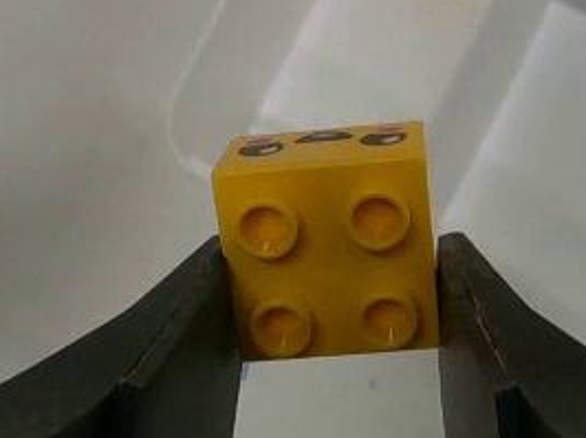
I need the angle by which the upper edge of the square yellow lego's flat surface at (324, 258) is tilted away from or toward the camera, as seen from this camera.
toward by 21 deg

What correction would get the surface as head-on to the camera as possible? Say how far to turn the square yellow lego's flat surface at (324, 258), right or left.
turn it right by 7 deg

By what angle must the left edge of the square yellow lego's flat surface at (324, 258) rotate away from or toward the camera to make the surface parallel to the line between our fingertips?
turn it toward the camera by 3 deg

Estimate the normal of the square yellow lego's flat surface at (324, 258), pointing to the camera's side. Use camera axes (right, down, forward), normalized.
x=-0.14, y=0.31, z=-0.94

